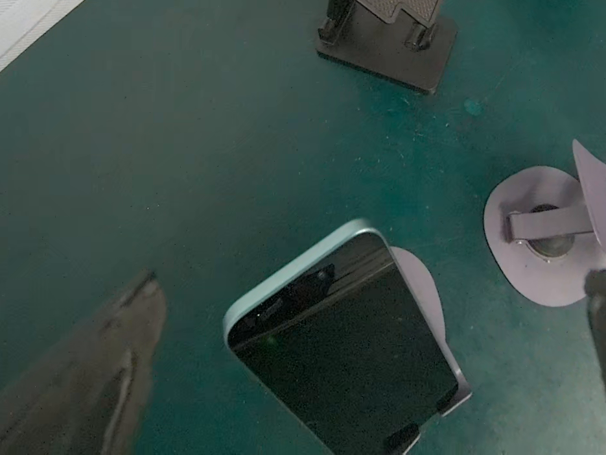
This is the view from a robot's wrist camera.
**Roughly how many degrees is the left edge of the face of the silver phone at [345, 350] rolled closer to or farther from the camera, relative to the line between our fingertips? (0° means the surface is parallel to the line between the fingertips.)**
Closer by 23 deg

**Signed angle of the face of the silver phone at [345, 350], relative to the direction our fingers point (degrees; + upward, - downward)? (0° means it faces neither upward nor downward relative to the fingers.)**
5

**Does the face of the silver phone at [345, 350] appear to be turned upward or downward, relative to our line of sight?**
Down

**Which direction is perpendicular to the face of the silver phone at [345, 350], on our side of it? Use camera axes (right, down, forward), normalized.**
[0.28, 0.63, -0.72]

